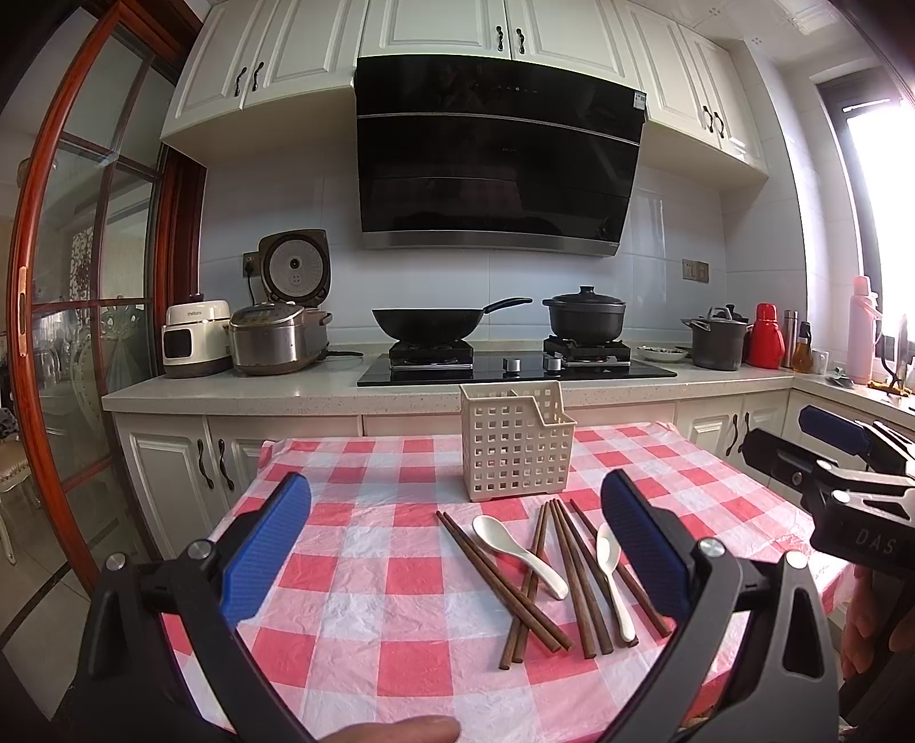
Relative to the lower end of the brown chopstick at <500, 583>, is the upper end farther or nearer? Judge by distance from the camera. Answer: Farther.
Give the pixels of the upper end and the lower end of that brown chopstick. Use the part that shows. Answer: <437, 510> and <566, 651>
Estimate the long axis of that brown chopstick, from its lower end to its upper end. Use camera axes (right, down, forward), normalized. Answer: (-0.41, -0.12, 0.90)
